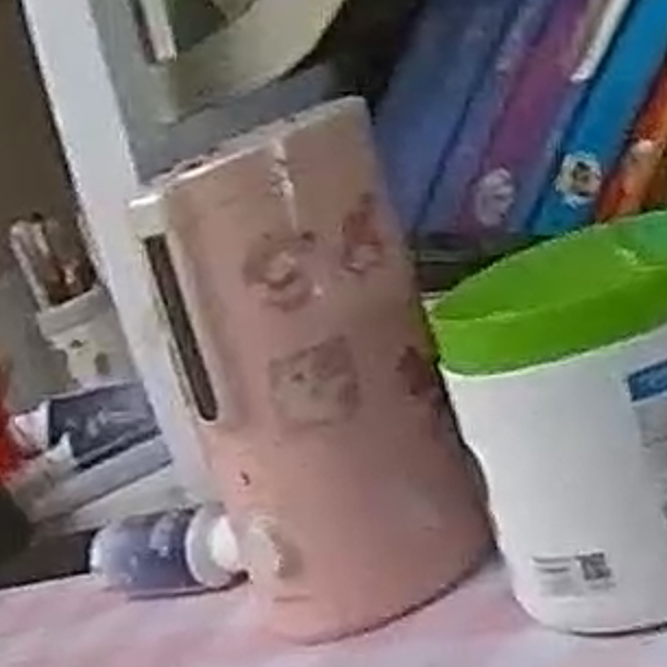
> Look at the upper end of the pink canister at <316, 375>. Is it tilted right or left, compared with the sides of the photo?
Left
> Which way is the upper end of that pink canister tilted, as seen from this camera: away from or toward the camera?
Toward
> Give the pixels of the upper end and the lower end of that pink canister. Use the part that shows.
<243, 135> and <401, 613>
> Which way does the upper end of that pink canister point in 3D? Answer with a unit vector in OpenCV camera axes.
(-0.35, -0.92, -0.17)
